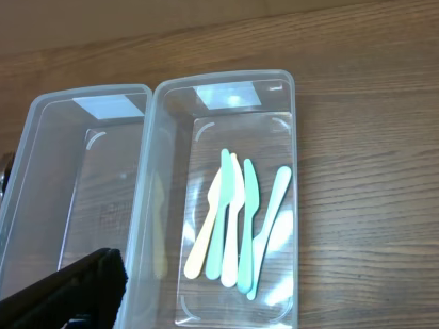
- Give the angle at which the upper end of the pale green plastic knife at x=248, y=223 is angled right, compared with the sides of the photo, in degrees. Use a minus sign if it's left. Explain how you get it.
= Ends: upper x=253, y=159; lower x=243, y=293
Result: 4
